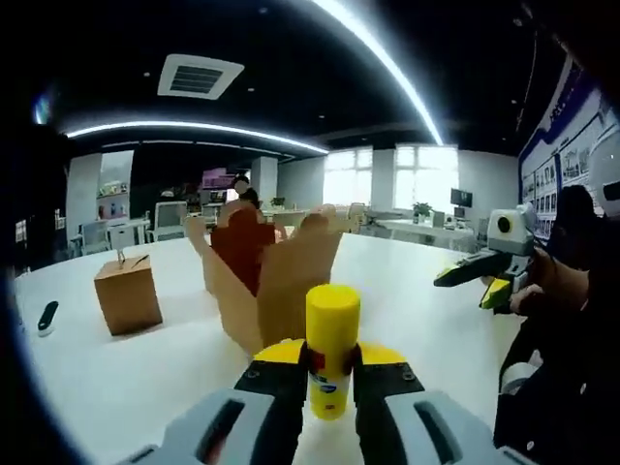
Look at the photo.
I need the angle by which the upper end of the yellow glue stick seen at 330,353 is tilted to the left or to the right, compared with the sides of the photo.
right by 3 degrees
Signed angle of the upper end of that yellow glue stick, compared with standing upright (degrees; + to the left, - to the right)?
1
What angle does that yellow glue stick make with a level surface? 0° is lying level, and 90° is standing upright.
88 degrees
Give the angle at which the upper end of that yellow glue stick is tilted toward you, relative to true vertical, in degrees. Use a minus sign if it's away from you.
-1
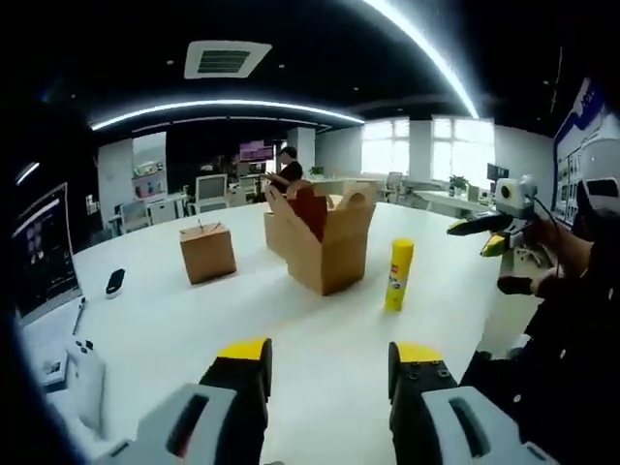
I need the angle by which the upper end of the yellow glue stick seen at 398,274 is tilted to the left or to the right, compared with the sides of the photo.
right by 10 degrees
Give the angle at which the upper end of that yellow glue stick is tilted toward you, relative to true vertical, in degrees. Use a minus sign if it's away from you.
-2
